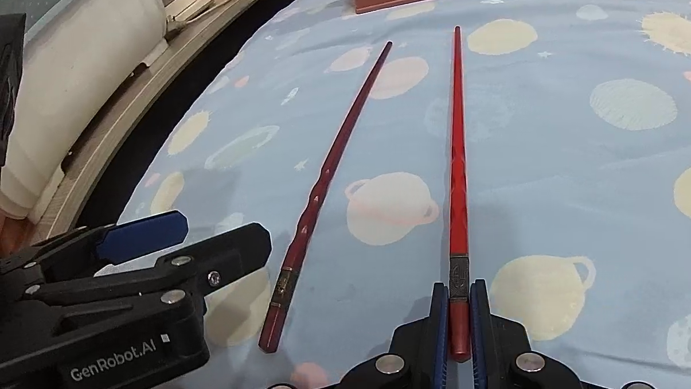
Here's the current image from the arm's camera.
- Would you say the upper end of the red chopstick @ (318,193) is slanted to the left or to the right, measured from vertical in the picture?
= right
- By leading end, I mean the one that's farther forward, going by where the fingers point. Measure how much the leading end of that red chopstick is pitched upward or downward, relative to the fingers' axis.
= up by 40°
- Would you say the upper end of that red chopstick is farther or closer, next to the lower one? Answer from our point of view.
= farther
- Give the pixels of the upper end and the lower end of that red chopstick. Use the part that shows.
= (390,41) and (266,352)
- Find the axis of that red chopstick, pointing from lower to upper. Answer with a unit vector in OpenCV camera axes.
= (0.29, -0.79, 0.54)
